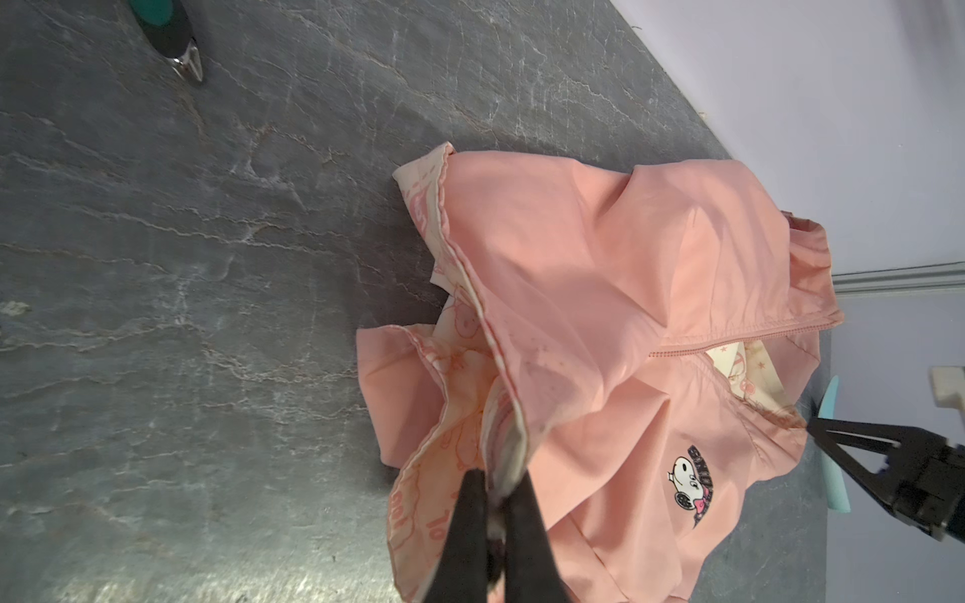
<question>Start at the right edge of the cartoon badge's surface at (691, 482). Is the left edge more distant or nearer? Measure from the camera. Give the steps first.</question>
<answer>Normal (right, down, forward): [0.32, -0.38, -0.87]
Result: Nearer</answer>
